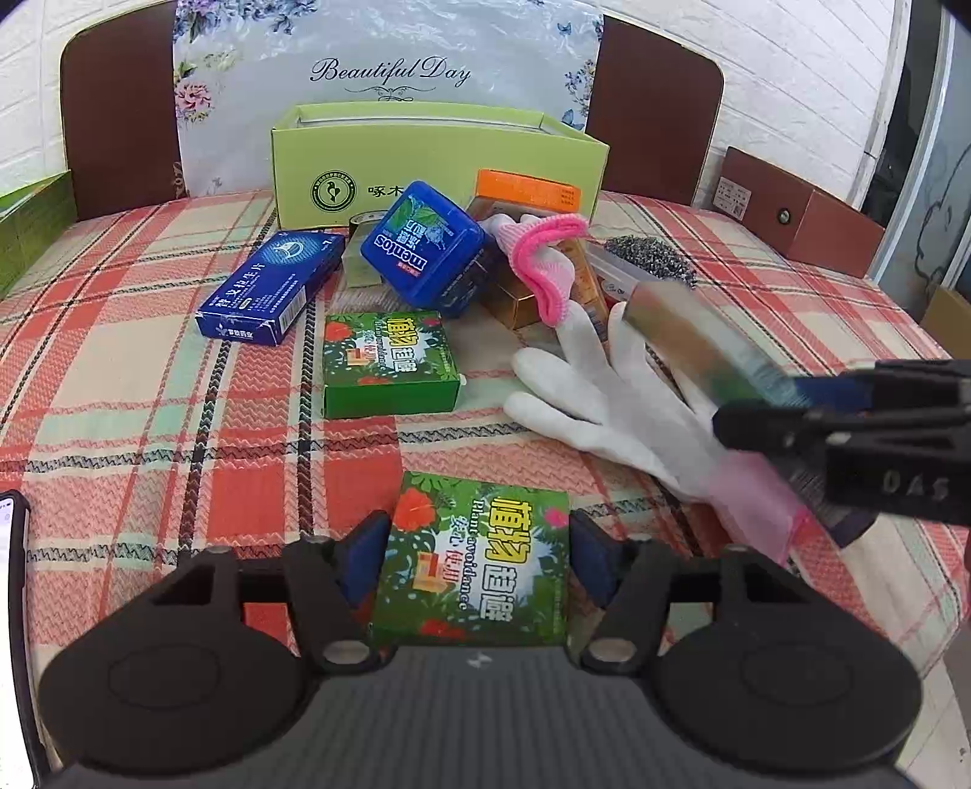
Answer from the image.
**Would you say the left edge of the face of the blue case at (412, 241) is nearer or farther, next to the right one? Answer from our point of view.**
Farther.

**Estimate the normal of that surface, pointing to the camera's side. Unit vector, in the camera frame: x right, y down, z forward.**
(-0.36, 0.03, -0.93)

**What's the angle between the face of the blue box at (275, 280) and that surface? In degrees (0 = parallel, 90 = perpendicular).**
54°.

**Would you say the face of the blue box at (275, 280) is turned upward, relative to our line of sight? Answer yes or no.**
Yes.

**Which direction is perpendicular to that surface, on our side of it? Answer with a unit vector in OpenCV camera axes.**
(0.13, -0.70, -0.70)

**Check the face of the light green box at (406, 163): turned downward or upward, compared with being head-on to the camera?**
Down.

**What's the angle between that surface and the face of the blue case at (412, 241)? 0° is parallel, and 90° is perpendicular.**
56°.

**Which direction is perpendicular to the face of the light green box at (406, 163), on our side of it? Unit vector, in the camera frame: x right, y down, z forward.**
(0.25, 0.69, -0.68)

